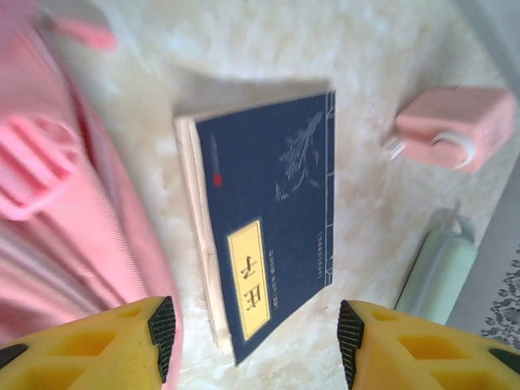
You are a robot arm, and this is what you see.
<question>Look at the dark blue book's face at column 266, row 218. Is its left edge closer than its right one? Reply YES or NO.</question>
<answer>YES</answer>
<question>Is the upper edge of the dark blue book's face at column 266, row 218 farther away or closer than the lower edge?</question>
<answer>closer</answer>
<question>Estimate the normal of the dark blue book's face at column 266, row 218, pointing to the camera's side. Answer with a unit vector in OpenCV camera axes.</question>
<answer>(0.68, 0.24, -0.69)</answer>
